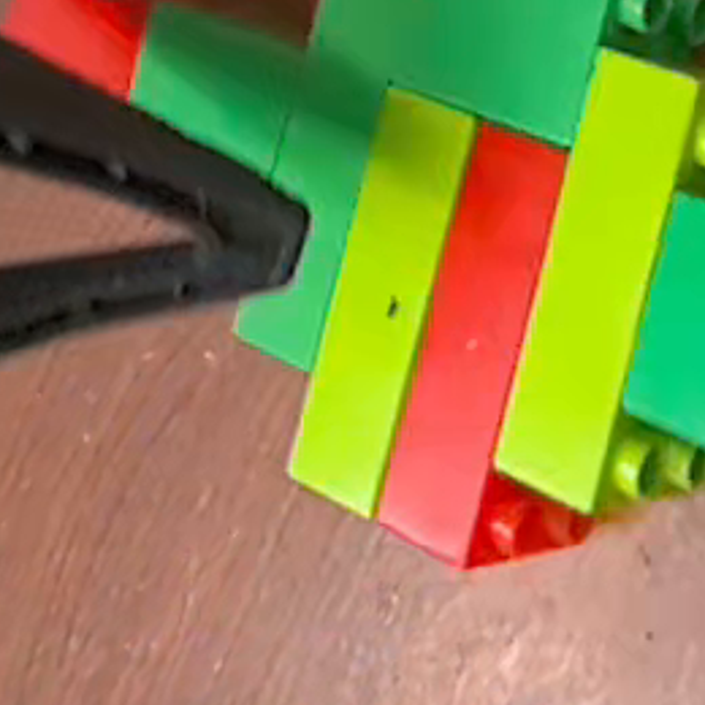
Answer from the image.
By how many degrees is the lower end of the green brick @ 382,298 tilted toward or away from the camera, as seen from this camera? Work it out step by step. Ends: lower 328,505; upper 434,101
Axis, upper to lower (right, down, forward): (-0.26, 0.94, 0.21)
Result: Away by 11 degrees
